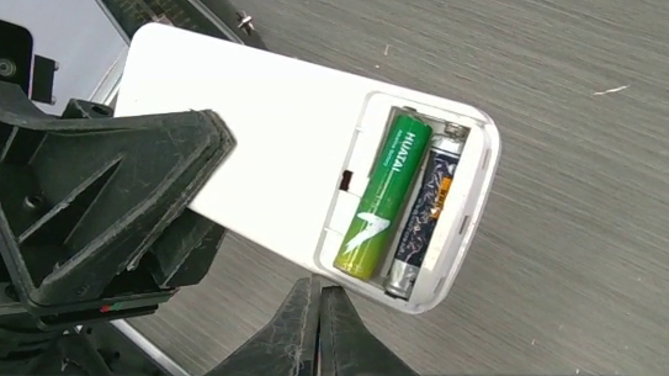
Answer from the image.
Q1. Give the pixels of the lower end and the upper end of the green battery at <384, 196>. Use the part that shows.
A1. <352, 275> and <417, 114>

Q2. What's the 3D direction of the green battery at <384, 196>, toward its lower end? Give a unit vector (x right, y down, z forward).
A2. [-0.36, 0.93, 0.07]

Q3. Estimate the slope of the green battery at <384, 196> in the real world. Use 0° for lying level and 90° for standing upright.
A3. 14°

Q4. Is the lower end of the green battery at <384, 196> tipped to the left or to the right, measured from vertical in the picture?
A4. left

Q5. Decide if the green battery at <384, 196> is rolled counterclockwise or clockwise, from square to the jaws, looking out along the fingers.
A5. CW

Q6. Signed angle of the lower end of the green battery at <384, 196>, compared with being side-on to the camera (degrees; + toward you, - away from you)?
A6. -3

